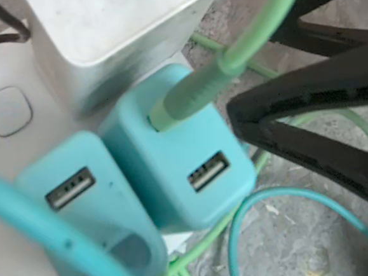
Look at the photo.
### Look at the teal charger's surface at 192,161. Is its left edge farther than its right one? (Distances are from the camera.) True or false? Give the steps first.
Normal (right, down, forward): x=0.31, y=-0.12, z=-0.94
Result: false

